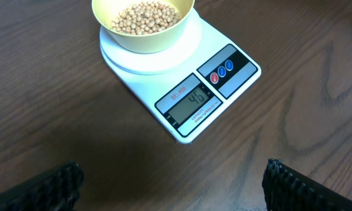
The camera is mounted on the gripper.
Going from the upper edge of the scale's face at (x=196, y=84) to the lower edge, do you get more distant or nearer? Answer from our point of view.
Nearer.
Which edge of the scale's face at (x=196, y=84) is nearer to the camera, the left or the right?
The left edge.
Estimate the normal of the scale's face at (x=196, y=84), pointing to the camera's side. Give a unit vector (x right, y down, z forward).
x=0.08, y=-0.33, z=-0.94
